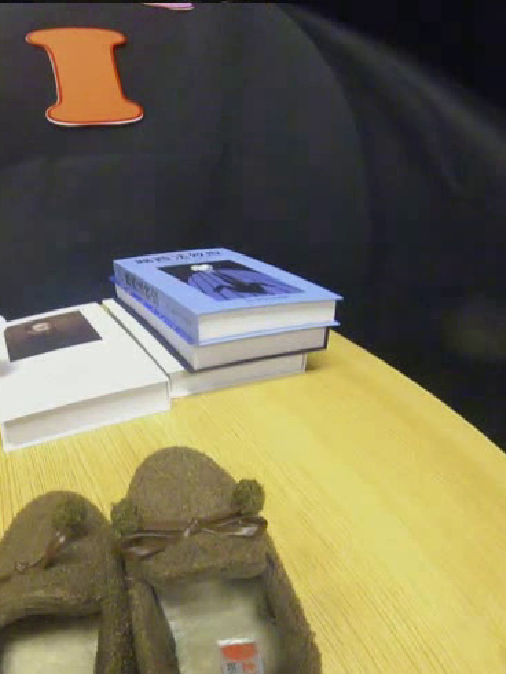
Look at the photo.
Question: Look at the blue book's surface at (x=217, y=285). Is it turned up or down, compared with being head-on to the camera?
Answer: Up.

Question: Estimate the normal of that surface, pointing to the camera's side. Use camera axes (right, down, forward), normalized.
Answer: [0.05, -0.90, -0.42]

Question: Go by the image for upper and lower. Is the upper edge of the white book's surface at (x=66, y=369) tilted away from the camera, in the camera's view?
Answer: Yes.

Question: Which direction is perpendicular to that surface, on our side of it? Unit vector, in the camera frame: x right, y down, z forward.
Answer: [0.08, -0.91, -0.41]

